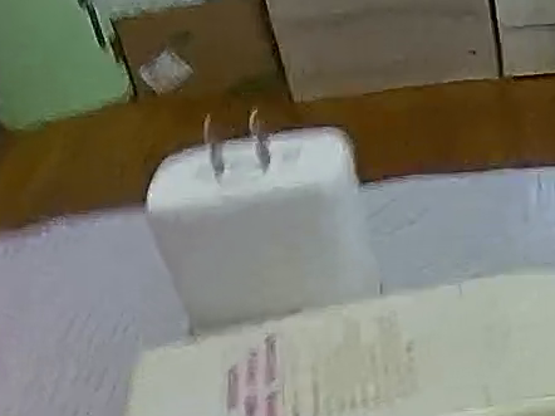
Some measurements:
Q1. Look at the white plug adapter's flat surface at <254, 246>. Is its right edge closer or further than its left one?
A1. Closer.

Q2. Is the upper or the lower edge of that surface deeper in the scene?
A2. The lower edge.

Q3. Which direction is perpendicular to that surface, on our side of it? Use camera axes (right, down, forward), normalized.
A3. [-0.11, 0.47, -0.88]

